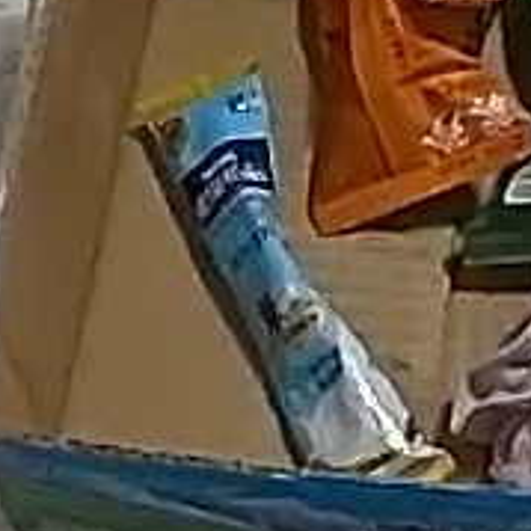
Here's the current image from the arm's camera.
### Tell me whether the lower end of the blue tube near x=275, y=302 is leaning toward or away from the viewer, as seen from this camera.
Toward

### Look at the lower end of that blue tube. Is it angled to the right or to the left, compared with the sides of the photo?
Right

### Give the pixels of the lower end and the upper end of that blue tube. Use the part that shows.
x=378, y=499 and x=173, y=103

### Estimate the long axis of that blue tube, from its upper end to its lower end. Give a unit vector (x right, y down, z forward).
[0.41, 0.80, -0.45]

